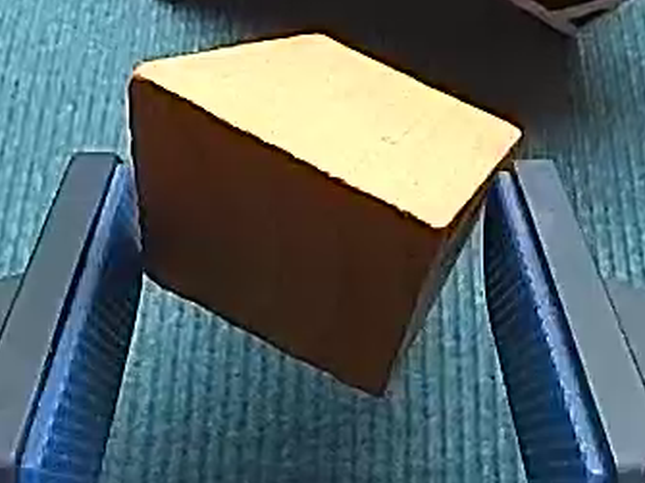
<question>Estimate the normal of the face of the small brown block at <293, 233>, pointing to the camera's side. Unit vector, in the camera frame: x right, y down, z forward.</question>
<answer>[-0.46, 0.70, -0.55]</answer>
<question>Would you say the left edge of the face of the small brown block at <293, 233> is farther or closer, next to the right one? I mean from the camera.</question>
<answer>Farther</answer>
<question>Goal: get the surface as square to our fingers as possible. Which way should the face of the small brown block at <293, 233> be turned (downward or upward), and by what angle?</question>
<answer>Turn it upward by 20°</answer>
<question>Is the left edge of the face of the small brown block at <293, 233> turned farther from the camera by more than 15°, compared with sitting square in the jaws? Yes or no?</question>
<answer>Yes</answer>
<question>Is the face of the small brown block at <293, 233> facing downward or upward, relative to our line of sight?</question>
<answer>Downward</answer>
